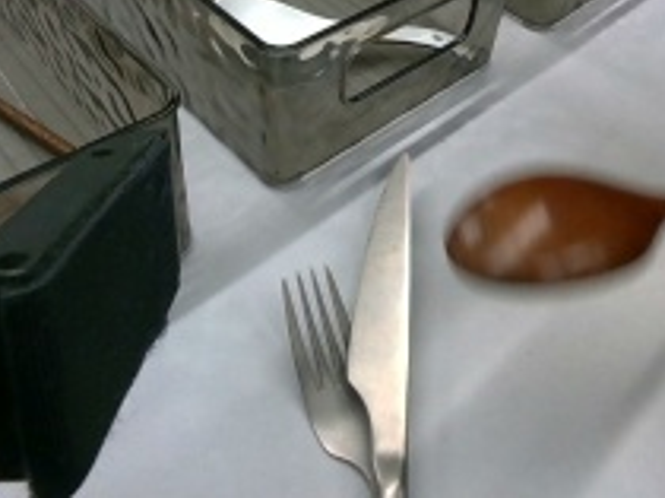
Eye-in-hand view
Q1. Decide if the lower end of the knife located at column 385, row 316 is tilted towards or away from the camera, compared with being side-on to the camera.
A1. Towards.

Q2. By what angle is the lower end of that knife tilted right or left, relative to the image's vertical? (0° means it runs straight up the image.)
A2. Left by 2°.

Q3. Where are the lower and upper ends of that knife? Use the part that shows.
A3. column 377, row 496 and column 392, row 156

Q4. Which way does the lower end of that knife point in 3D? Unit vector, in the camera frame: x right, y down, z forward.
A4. (-0.09, 0.86, -0.50)

